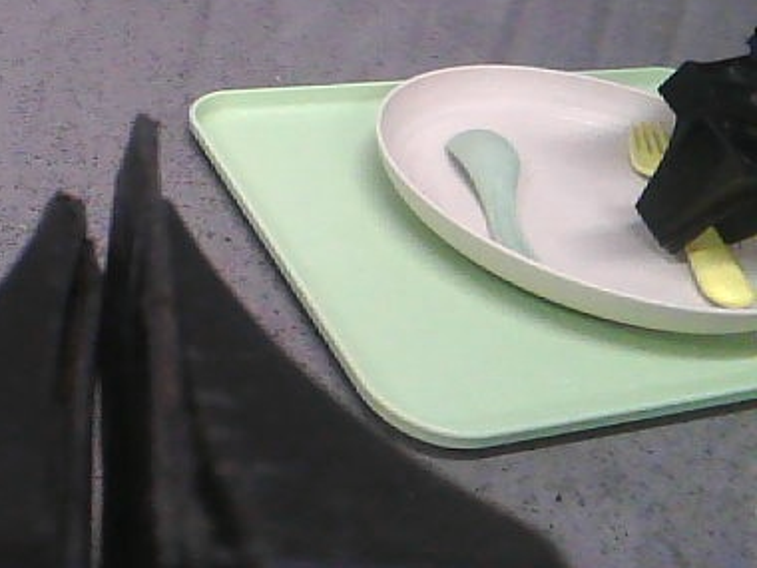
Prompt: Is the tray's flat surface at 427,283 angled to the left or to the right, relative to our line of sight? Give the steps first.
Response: Normal (right, down, forward): (0.21, -0.78, -0.58)
Result: Right.

